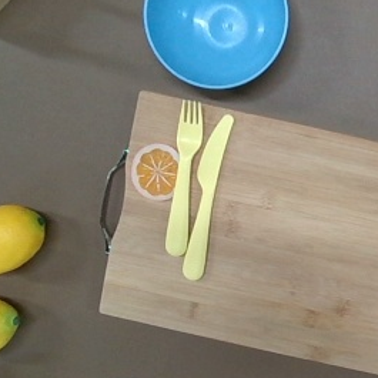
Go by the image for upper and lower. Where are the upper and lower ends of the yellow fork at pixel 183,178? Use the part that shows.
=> 192,101 and 174,255
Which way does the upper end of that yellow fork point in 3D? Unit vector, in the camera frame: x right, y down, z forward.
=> x=0.11, y=-0.98, z=-0.14
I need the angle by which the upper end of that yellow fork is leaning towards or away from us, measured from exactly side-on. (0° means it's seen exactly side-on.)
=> Towards by 7°.
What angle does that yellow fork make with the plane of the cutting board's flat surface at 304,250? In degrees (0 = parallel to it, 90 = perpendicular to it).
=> 0°.
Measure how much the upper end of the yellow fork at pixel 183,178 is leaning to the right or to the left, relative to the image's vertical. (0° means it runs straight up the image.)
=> Right by 7°.
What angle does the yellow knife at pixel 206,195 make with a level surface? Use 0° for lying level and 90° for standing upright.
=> 0°.
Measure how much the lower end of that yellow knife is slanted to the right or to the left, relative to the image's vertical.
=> Left by 9°.
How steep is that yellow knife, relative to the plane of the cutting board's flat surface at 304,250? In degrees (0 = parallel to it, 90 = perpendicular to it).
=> 0°.
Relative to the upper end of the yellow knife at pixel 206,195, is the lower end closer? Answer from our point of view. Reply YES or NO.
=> NO
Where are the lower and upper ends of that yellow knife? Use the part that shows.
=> 192,280 and 220,112
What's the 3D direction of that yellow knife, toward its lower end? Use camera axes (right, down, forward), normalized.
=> x=-0.15, y=0.98, z=0.15
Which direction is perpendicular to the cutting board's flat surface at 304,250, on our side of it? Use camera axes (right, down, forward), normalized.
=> x=-0.26, y=0.10, z=-0.96
